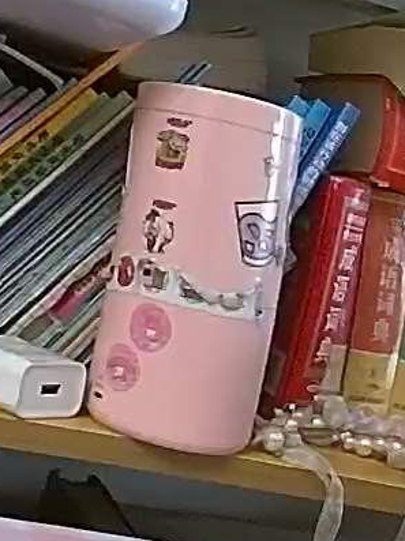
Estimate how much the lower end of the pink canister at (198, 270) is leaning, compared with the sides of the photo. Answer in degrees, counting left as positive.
7
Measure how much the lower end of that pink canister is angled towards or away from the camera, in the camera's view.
3 degrees away from the camera
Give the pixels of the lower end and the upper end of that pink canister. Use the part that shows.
(171, 451) and (215, 89)
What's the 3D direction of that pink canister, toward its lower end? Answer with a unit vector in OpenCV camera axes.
(-0.15, 0.99, 0.05)
